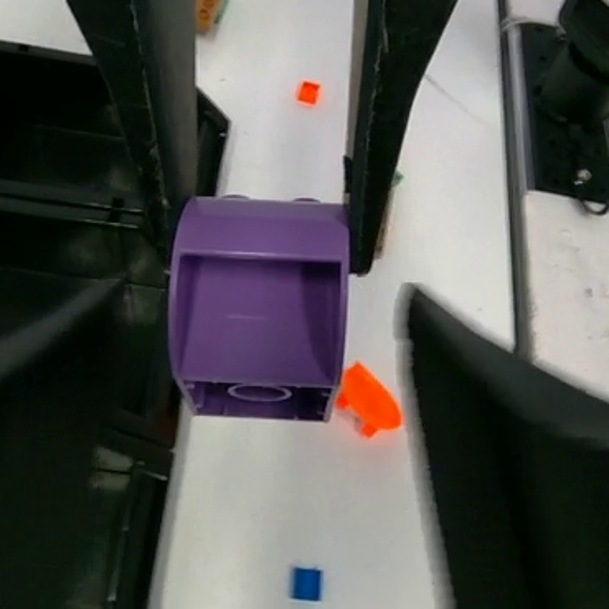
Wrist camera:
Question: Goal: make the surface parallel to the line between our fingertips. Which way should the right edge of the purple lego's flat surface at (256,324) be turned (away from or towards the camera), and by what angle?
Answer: turn it 2 degrees away from the camera

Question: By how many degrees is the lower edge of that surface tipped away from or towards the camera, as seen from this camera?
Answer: 2 degrees away from the camera

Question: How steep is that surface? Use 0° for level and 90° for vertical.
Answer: 26 degrees

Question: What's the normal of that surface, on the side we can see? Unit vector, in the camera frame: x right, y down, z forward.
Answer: (-0.02, 0.00, -1.00)

